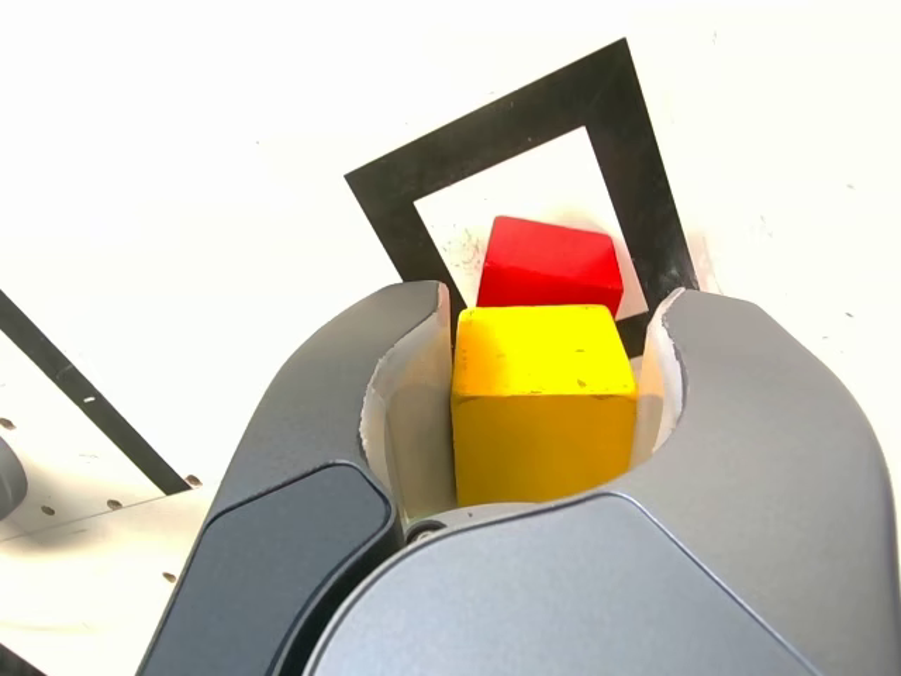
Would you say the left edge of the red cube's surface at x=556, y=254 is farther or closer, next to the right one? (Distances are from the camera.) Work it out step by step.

Normal (right, down, forward): [0.09, -0.81, -0.58]
Result: closer

